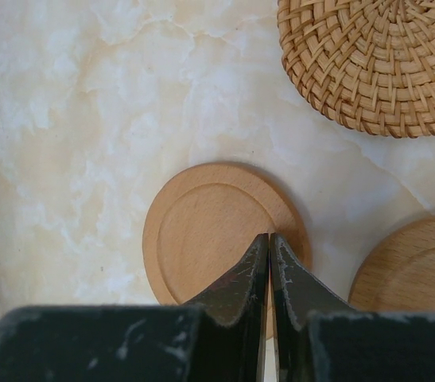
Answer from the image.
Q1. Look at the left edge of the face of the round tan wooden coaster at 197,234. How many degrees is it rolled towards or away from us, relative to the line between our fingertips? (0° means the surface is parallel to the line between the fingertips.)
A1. away by 19 degrees

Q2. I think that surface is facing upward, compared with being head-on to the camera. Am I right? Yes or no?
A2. no

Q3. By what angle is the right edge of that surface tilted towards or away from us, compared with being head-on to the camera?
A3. towards by 32 degrees

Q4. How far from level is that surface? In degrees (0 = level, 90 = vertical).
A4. 3 degrees

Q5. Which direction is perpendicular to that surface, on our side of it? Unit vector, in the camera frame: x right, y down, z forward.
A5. (-0.48, 0.08, -0.87)

